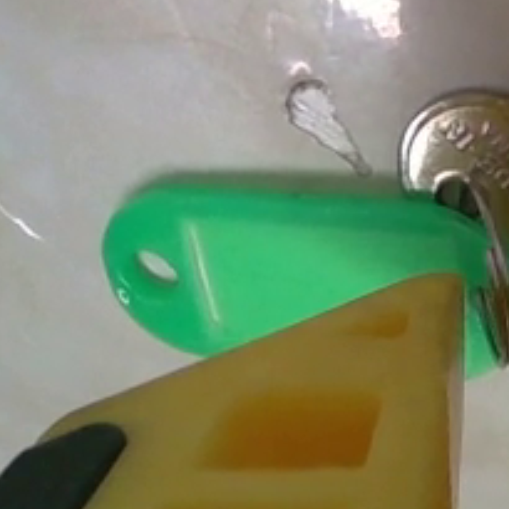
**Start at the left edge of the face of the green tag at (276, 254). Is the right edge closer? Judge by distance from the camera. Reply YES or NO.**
YES

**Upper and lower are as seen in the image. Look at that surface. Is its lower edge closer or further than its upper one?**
further

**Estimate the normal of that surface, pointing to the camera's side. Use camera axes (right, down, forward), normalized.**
(-0.39, 0.62, -0.68)

